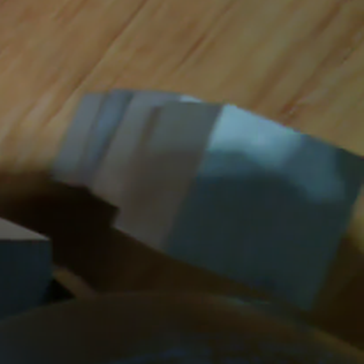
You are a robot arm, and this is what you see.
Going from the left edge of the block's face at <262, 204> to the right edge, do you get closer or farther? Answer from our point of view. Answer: Farther
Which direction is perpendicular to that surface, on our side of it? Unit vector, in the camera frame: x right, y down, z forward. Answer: x=0.38, y=0.11, z=-0.92
